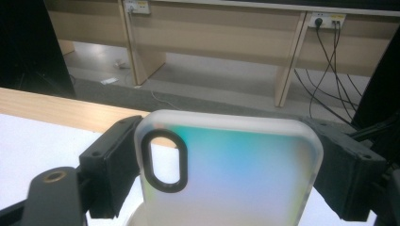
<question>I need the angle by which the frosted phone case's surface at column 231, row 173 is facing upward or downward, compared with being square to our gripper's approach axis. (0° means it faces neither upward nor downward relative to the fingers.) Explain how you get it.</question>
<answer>Normal (right, down, forward): [-0.10, 0.40, -0.91]
Fingers: [0.00, -0.31, 0.95]
Result: 6° down.</answer>
